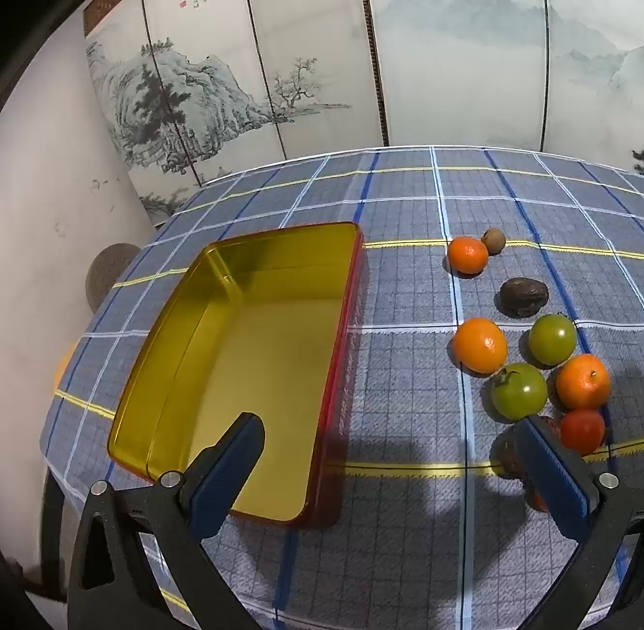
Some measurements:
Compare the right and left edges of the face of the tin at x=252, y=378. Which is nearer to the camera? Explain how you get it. Normal (right, down, forward): [-0.26, -0.65, -0.72]
Result: right
